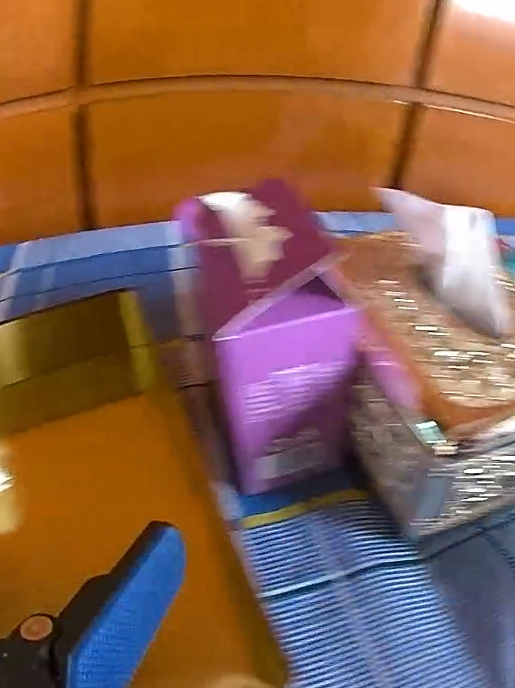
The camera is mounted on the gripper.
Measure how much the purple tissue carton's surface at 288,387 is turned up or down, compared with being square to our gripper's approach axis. down by 32 degrees
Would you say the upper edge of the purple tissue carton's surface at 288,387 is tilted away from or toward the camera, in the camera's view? toward
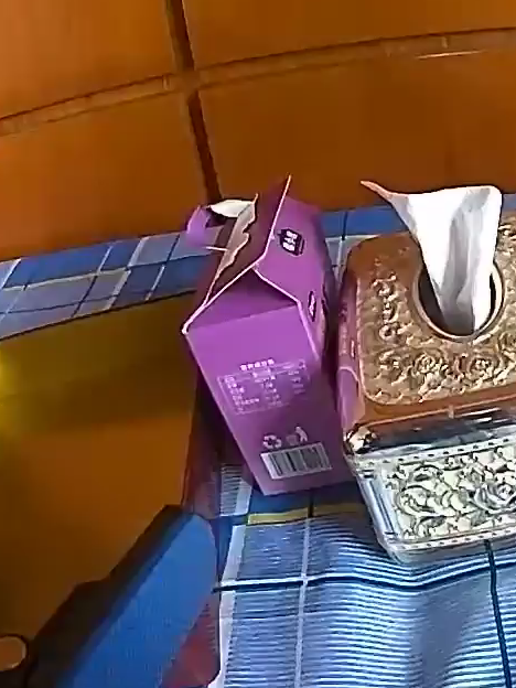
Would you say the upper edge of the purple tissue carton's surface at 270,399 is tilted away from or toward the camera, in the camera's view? toward
